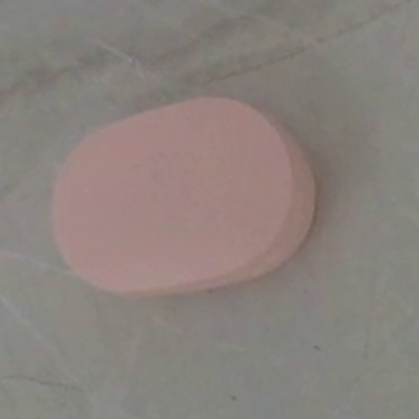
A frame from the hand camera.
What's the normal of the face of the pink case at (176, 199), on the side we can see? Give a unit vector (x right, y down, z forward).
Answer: (-0.39, -0.13, -0.91)
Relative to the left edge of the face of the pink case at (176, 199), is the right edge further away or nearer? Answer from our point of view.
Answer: Nearer
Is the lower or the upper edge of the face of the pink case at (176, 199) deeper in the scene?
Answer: Upper
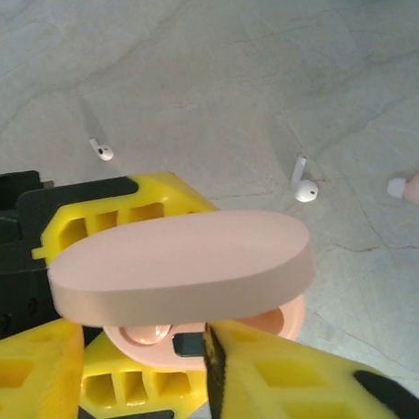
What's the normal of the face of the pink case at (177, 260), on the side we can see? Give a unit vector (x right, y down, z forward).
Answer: (-0.14, -0.91, -0.40)
